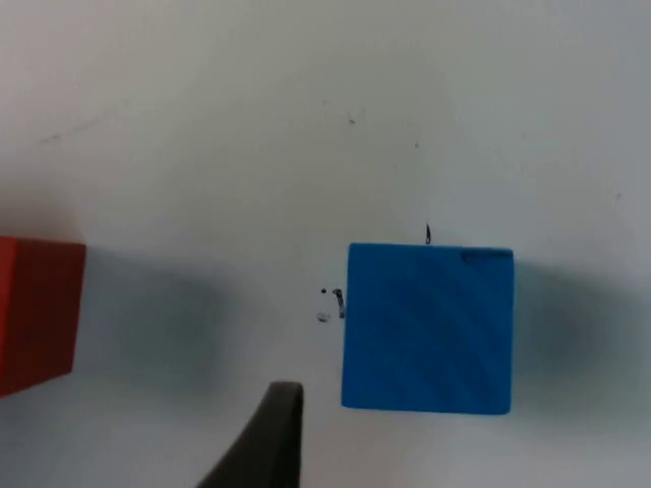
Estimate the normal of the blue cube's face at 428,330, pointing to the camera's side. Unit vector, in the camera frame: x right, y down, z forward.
x=-0.05, y=-0.12, z=-0.99

